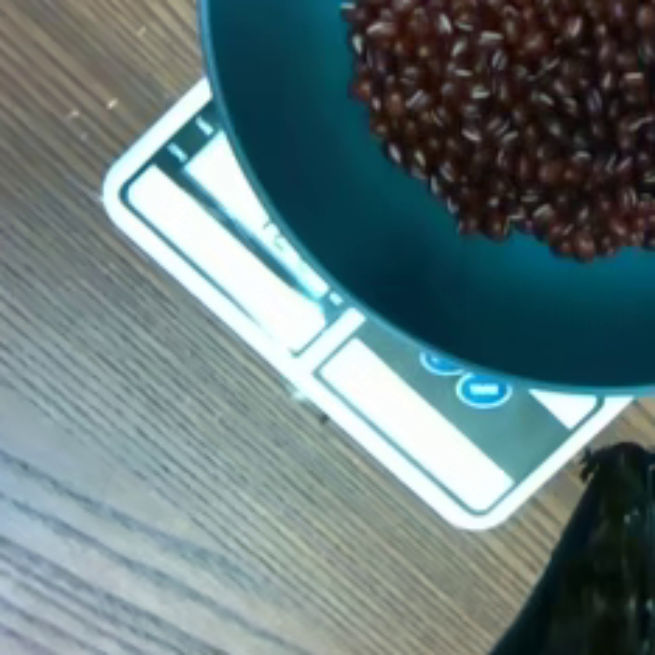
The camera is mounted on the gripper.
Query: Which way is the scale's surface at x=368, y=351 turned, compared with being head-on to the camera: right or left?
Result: Left
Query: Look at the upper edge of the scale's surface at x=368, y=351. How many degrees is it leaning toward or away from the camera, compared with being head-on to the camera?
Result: Toward by 19°
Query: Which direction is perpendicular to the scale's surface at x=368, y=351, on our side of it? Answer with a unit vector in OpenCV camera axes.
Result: (-0.28, 0.28, -0.92)
